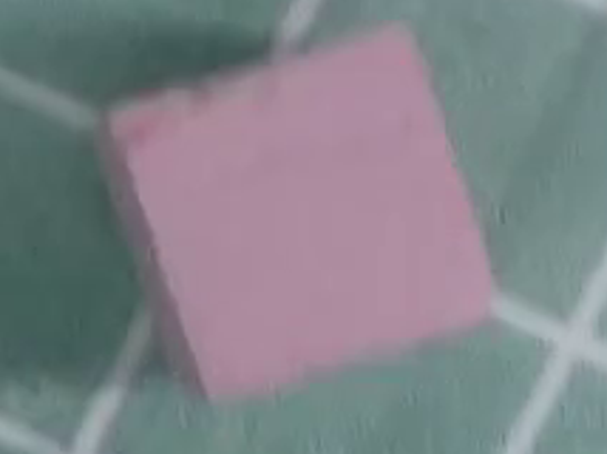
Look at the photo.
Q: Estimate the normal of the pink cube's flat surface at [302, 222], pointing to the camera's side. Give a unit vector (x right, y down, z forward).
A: x=0.15, y=-0.03, z=-0.99
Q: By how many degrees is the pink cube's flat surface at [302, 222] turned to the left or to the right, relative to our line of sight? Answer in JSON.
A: {"direction": "right", "degrees": 8}
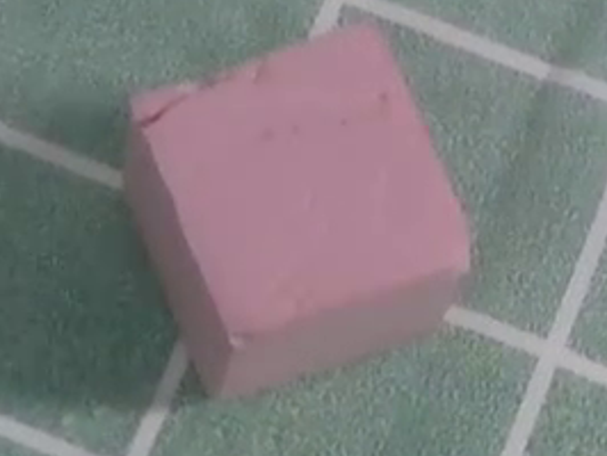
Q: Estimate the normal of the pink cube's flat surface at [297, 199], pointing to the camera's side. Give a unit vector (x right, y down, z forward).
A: x=0.10, y=-0.32, z=-0.94
